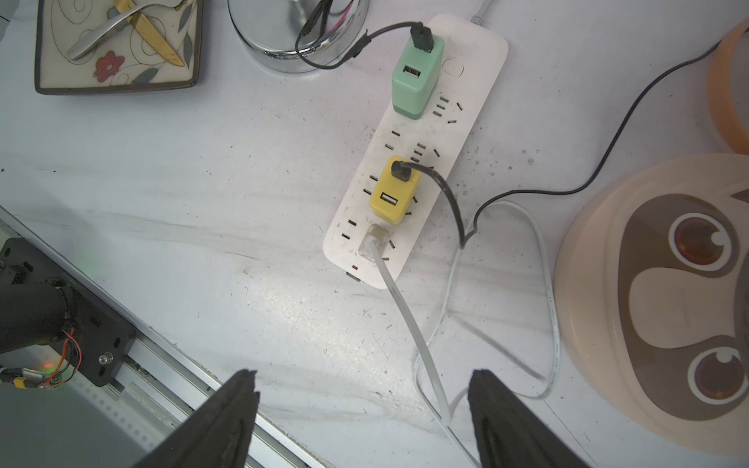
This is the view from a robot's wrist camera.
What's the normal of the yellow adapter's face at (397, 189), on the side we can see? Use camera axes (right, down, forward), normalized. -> [-0.12, -0.01, -0.99]
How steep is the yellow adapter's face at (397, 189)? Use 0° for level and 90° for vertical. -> 2°
